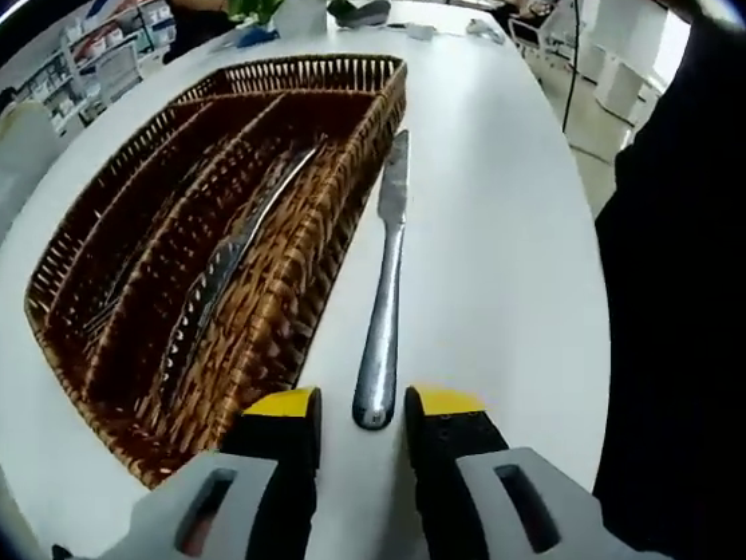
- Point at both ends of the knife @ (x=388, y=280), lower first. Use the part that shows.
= (x=372, y=429) and (x=398, y=129)
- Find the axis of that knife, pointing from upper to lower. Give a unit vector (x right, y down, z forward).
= [-0.10, 0.87, -0.48]
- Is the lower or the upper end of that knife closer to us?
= the lower end
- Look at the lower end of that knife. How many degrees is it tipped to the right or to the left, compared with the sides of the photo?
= to the left by 5°
